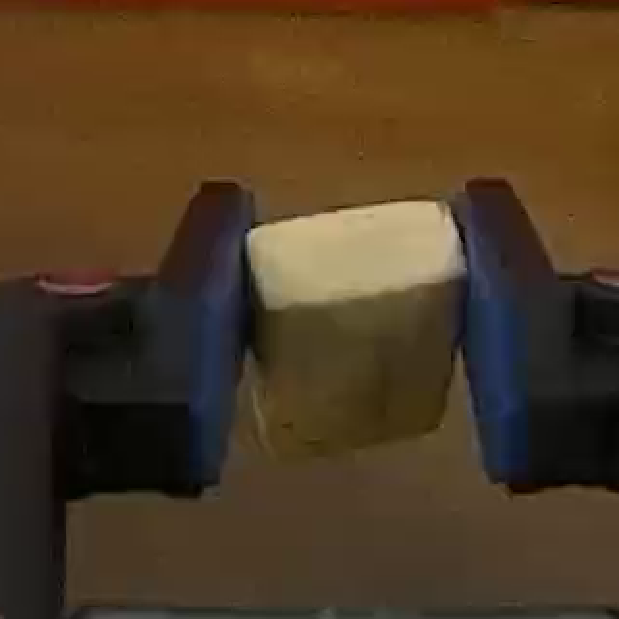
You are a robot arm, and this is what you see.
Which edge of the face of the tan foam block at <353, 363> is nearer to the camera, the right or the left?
left
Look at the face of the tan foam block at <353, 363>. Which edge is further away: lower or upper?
lower
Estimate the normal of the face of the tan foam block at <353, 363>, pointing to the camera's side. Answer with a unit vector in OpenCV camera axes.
x=0.17, y=0.60, z=-0.78
